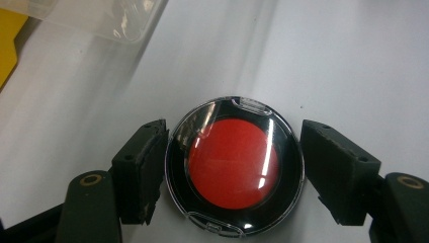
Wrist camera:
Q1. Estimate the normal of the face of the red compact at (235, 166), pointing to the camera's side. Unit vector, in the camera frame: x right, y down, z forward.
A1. [0.01, -0.28, -0.96]

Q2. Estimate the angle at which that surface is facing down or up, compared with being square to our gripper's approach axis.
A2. up by 34°

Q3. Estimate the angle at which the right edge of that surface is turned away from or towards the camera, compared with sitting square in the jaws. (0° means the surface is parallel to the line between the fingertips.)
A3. away by 1°

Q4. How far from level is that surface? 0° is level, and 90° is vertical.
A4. 1°

